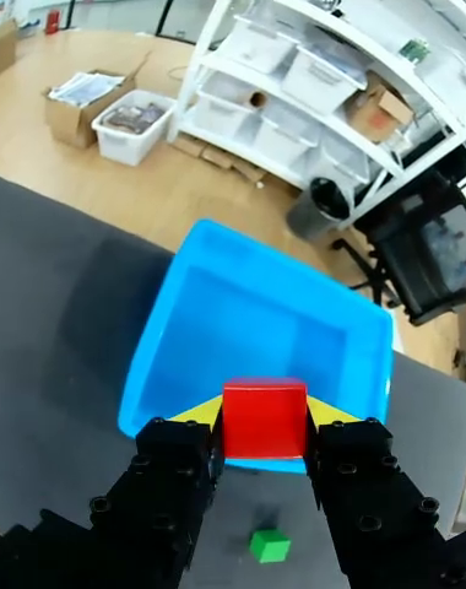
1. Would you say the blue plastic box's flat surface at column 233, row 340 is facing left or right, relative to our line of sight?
right
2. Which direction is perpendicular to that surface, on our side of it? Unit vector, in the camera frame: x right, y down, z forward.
(0.32, -0.26, -0.91)
